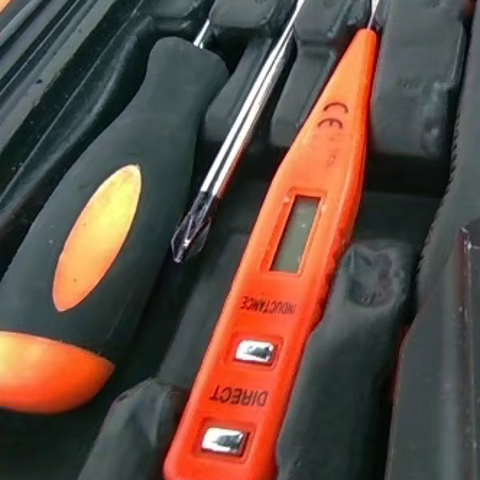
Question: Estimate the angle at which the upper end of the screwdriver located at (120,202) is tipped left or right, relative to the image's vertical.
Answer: right by 26 deg

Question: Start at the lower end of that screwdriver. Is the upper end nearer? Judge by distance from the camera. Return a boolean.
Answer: false

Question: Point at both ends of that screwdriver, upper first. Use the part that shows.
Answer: (207,21) and (20,411)

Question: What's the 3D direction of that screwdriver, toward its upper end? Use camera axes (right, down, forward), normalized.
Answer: (0.25, -0.86, 0.44)

